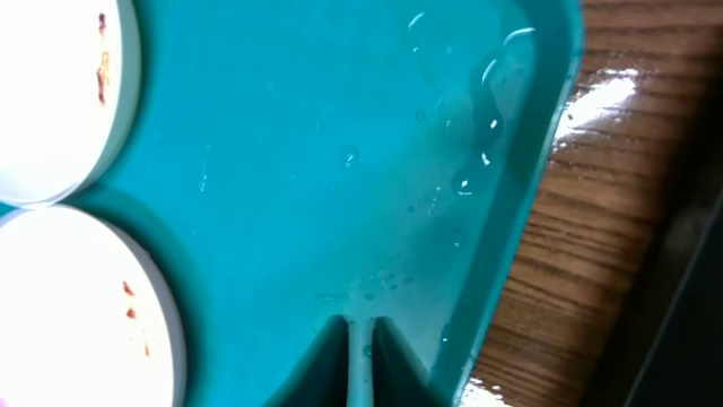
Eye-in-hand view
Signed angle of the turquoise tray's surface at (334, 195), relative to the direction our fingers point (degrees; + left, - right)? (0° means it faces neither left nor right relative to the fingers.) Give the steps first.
Normal (right, down, forward): x=-0.31, y=0.10, z=-0.94
Fingers: x=0.00, y=-0.42, z=0.91
Result: 19
